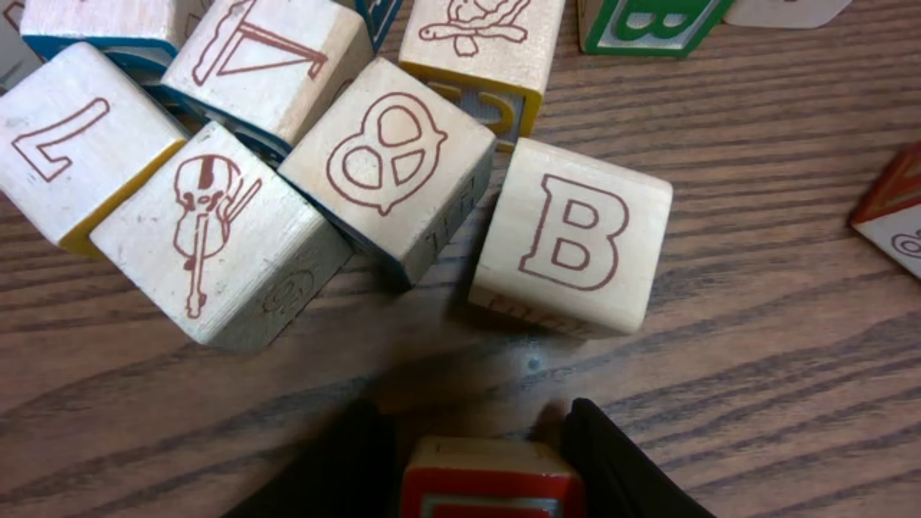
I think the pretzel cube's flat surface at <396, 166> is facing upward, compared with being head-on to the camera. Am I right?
yes
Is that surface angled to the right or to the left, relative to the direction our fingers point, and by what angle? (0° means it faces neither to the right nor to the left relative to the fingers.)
2° to the right
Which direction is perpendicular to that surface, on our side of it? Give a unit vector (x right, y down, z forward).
(0.02, -0.19, -0.98)
